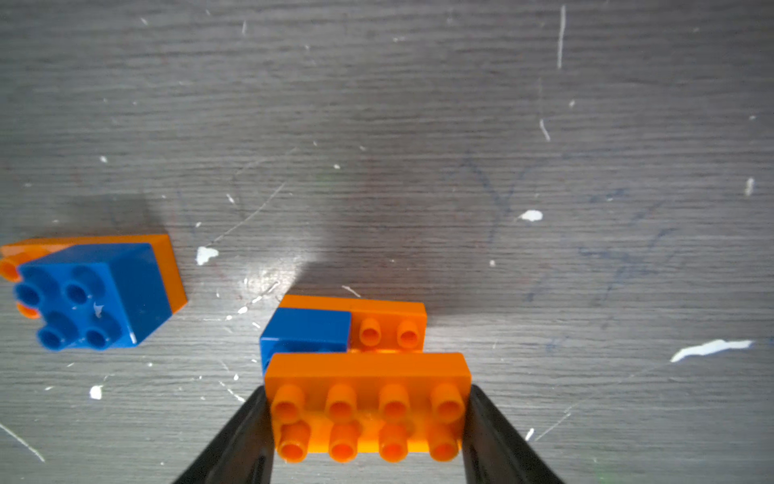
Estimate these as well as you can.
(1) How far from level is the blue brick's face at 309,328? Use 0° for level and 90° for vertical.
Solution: 84°
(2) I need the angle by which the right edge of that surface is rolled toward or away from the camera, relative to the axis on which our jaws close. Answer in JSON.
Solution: {"direction": "away", "degrees": 2}
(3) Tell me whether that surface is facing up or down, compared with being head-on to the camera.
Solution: up
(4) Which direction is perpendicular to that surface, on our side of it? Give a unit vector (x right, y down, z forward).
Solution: (0.06, -0.90, -0.44)
